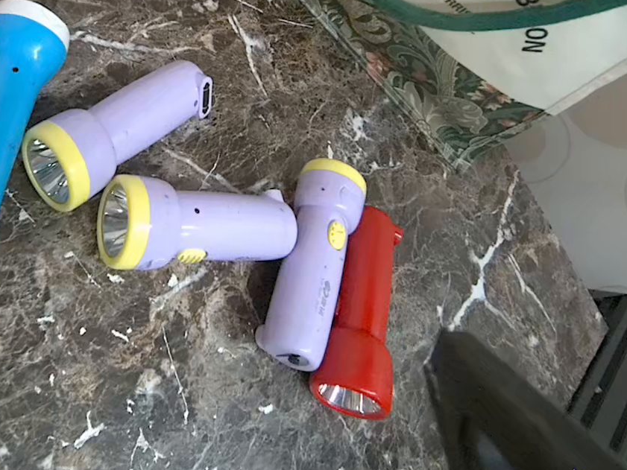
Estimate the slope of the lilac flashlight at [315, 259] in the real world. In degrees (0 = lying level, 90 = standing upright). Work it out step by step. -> Ends: lower [289, 366]; upper [340, 161]
Axis, upper to lower (right, down, forward): [-0.27, 0.86, -0.43]
Up: [0.66, -0.23, -0.72]
Result: 4°
